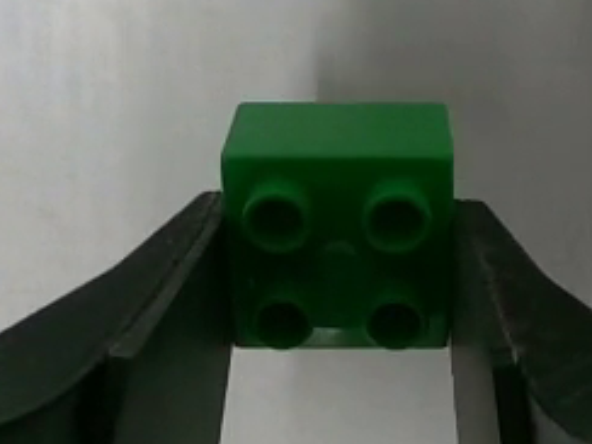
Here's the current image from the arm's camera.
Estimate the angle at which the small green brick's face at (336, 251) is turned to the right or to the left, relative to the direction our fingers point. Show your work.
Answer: Normal (right, down, forward): (-0.06, 0.44, -0.89)
Fingers: (0.06, -0.84, 0.54)
Result: right by 2 degrees
